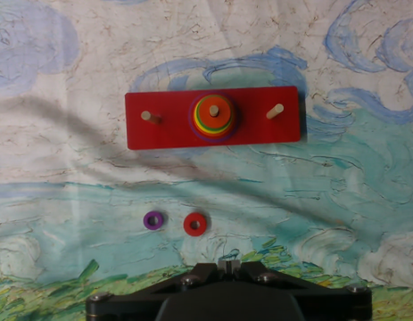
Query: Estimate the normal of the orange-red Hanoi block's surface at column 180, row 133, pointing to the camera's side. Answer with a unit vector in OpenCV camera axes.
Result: [-0.02, -0.02, -1.00]
